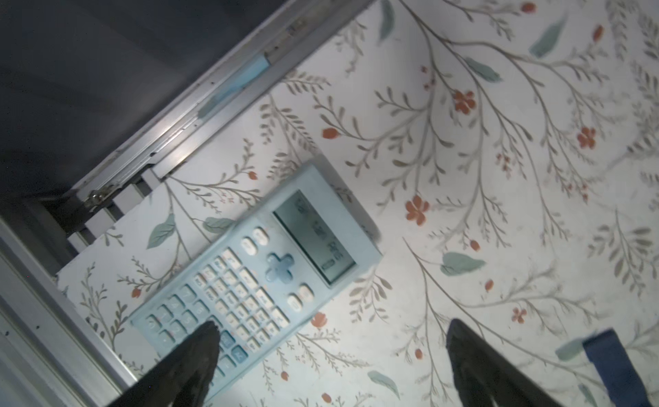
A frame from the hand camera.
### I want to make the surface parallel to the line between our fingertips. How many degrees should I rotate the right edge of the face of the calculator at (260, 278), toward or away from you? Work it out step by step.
Normal (right, down, forward): (0.03, 0.08, -1.00)
Line between the fingertips: (1.00, 0.00, 0.01)
Result: turn it 1 deg toward me

